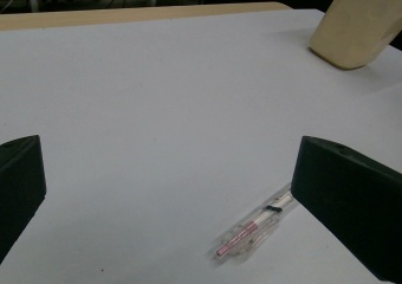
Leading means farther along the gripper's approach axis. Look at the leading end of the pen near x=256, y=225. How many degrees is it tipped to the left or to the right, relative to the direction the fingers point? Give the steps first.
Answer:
Ends: right x=294, y=190; left x=219, y=260
Axis, left to right (right, down, forward): x=0.67, y=-0.36, z=0.65
Fingers: x=-0.18, y=-0.30, z=0.94
Result: 53° right
